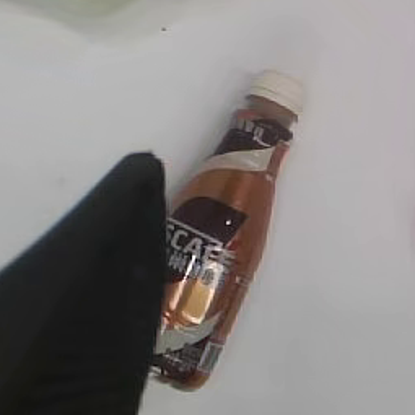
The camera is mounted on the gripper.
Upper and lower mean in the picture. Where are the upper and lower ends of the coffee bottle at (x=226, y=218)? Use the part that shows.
(x=275, y=72) and (x=170, y=384)

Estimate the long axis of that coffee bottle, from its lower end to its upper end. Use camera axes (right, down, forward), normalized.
[0.32, -0.93, 0.17]

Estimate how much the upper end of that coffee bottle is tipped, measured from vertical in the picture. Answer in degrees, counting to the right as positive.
19

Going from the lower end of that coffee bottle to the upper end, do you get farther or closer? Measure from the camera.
farther

